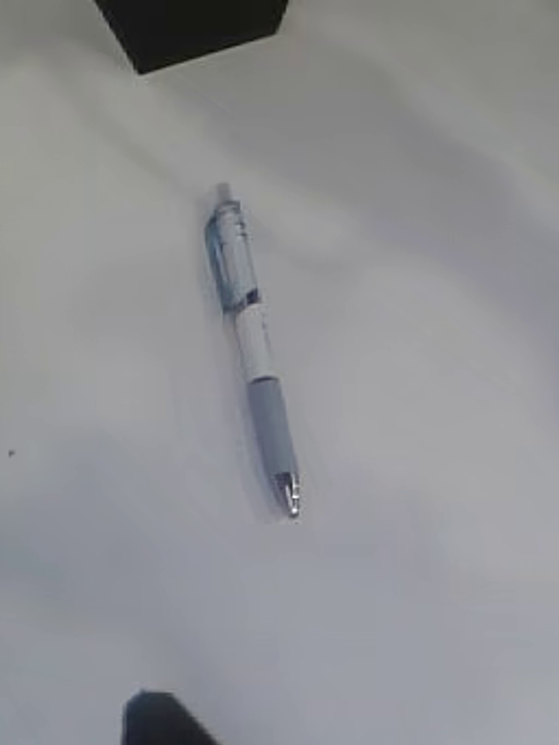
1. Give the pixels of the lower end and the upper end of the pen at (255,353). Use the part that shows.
(295,517) and (214,186)
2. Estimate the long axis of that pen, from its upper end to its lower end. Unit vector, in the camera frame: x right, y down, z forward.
(0.23, 0.87, -0.45)
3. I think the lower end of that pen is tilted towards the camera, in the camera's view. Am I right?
yes
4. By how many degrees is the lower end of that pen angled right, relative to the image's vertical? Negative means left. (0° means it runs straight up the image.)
14
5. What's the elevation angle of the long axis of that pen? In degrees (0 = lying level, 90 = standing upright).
1 degree
